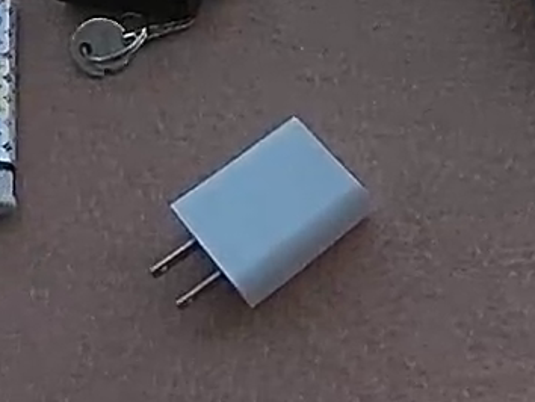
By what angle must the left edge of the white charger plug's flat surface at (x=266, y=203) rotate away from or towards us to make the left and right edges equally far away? Turn it towards us by 7 degrees.
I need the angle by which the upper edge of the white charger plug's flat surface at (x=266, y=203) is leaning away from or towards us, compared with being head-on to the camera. Away by 21 degrees.
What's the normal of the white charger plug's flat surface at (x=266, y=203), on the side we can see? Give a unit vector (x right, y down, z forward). [-0.11, -0.36, -0.93]
